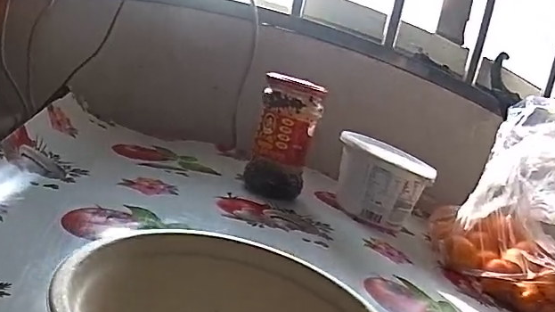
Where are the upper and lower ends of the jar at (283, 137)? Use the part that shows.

(296, 77) and (270, 197)

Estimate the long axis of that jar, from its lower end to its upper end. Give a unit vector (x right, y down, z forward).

[0.24, -0.95, -0.18]

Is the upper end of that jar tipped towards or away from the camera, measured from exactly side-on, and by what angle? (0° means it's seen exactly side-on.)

9° towards

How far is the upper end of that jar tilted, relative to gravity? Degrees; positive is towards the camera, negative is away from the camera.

-1

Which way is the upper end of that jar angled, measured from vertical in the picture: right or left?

right

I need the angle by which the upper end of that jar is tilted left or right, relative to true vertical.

1° left

